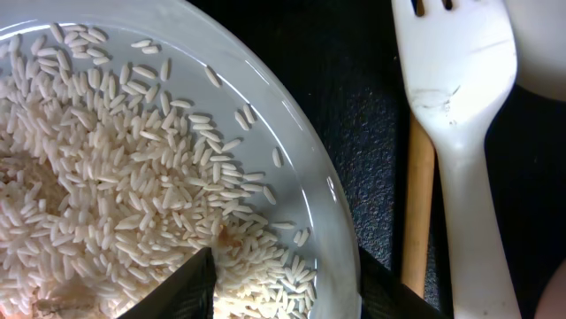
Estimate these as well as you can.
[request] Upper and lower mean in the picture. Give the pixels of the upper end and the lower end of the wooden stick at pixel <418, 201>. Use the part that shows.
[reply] <423, 112> and <412, 295>
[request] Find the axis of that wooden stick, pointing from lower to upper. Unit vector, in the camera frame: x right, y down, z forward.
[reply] (-0.04, -0.98, -0.19)
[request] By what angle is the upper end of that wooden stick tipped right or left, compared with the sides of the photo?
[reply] 3° right
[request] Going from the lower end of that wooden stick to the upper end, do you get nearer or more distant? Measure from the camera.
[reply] nearer
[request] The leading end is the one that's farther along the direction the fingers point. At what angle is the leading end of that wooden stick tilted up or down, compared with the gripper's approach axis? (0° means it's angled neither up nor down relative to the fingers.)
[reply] 75° up
